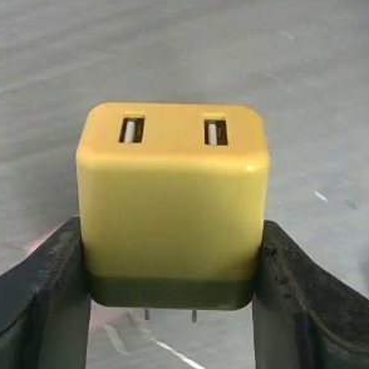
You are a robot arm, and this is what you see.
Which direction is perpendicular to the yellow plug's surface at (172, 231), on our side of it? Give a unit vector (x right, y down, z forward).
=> x=-0.03, y=0.49, z=-0.87
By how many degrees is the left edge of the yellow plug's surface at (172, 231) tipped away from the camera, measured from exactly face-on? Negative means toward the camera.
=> 3
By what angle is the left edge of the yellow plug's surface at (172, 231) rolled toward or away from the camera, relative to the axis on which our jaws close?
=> away by 2°
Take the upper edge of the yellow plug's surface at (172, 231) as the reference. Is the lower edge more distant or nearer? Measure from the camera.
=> more distant
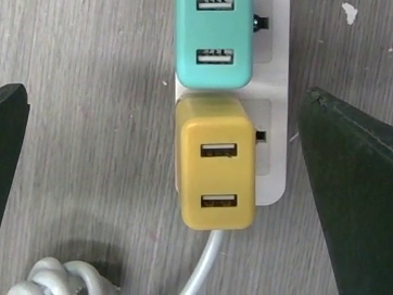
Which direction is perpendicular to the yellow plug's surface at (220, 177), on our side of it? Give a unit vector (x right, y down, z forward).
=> x=0.07, y=0.30, z=-0.95
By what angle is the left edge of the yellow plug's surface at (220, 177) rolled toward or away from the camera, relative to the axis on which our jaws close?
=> 0°
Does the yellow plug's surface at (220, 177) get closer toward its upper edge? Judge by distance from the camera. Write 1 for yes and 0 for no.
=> 1
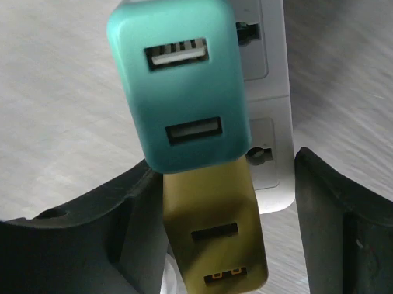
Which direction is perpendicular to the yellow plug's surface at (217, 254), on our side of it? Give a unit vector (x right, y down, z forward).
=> x=0.07, y=0.46, z=-0.88
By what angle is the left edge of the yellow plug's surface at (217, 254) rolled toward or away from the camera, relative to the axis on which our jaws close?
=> toward by 11°
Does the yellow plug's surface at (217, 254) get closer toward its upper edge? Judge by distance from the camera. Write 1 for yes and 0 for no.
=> 1
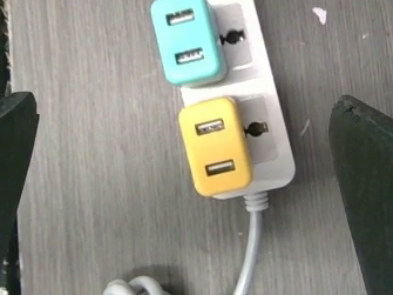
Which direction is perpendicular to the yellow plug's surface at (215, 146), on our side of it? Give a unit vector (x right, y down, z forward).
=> x=-0.07, y=0.08, z=-0.99
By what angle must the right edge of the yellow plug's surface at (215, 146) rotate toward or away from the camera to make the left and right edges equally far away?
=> turn it away from the camera by 2°
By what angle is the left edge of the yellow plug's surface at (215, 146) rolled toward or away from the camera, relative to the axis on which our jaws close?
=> away by 5°
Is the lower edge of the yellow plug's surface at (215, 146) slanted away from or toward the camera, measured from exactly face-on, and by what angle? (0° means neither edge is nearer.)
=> away by 5°
